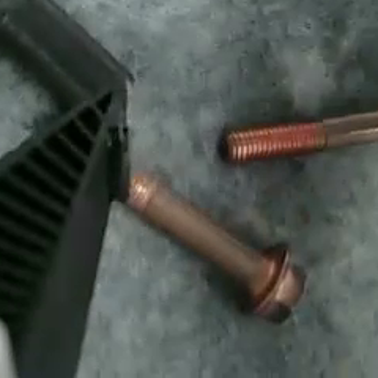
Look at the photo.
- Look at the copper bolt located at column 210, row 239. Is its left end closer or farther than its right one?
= Closer.
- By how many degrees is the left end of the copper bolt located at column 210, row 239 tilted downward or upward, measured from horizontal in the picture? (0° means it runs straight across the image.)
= 33 degrees up.
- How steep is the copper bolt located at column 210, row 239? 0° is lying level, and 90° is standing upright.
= 7 degrees.
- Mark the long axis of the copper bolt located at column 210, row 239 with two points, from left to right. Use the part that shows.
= column 126, row 184 and column 299, row 298
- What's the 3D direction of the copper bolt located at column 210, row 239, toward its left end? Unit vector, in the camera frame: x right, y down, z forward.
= x=-0.84, y=-0.53, z=-0.14
